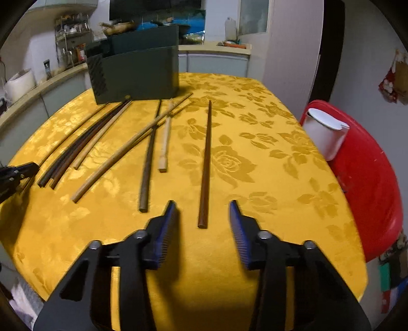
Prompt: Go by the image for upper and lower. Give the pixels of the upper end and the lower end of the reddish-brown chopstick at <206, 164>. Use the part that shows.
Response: <210, 101> and <202, 228>

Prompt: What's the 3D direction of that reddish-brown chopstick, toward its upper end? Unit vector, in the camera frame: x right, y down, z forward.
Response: [0.06, -0.70, 0.71]

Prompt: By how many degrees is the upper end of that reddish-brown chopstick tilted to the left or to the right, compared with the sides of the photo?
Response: right by 4°

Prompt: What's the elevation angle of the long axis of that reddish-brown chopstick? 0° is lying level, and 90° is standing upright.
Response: 0°

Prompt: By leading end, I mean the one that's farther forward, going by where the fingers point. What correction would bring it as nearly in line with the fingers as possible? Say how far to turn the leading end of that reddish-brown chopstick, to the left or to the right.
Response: turn it left by 4°

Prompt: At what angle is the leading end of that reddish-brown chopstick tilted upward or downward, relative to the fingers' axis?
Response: up by 30°

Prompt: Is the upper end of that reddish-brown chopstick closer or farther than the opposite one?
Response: farther

